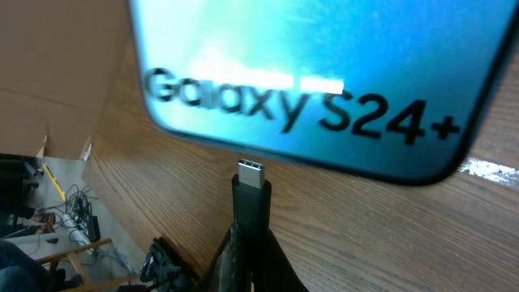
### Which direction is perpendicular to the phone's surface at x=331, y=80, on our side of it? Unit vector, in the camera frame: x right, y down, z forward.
[-0.34, 0.37, -0.86]

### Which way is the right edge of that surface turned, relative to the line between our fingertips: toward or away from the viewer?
toward the viewer

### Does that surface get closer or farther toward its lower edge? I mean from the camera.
farther

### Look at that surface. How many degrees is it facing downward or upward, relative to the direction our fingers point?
1° upward

